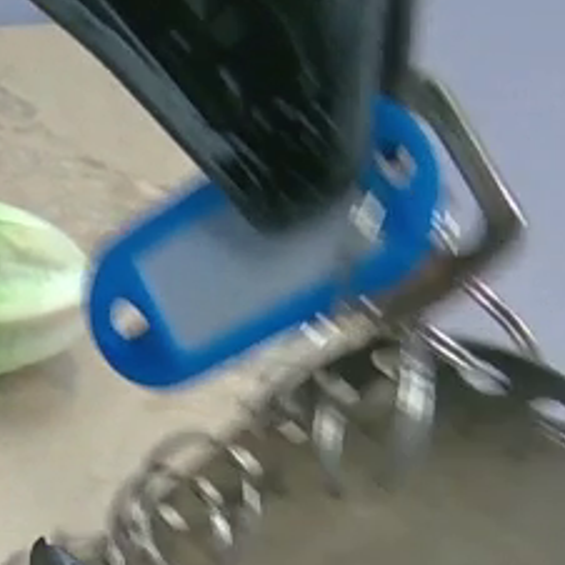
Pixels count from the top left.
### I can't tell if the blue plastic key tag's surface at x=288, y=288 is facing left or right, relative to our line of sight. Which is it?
Left.

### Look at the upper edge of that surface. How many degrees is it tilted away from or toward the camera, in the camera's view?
Toward by 8°.

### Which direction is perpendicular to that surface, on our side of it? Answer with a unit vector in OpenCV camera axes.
x=-0.42, y=0.11, z=-0.90

